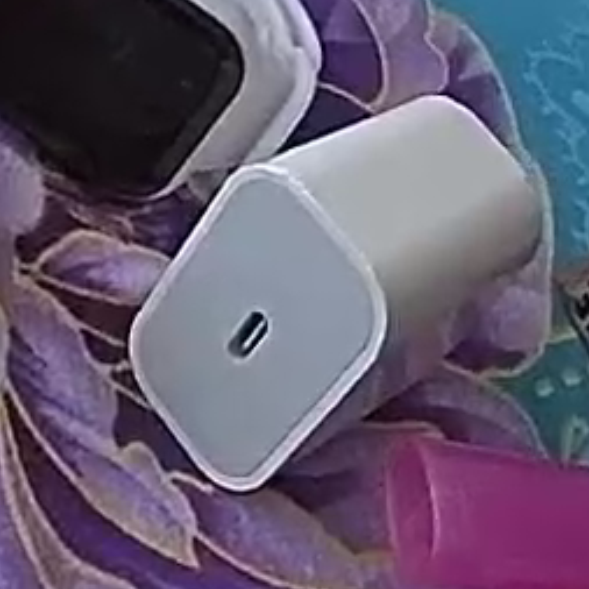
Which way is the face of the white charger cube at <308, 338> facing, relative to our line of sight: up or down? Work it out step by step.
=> Normal (right, down, forward): [-0.58, 0.29, -0.76]
Result: down
